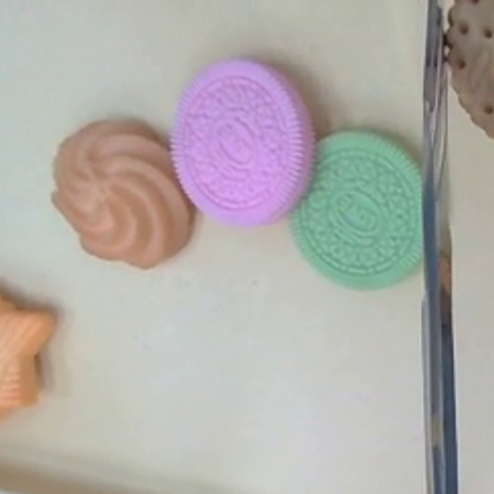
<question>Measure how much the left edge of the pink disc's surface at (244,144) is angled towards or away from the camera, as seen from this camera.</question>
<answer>Away by 34 degrees.</answer>
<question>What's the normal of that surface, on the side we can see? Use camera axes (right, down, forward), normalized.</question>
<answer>x=-0.55, y=0.00, z=-0.83</answer>
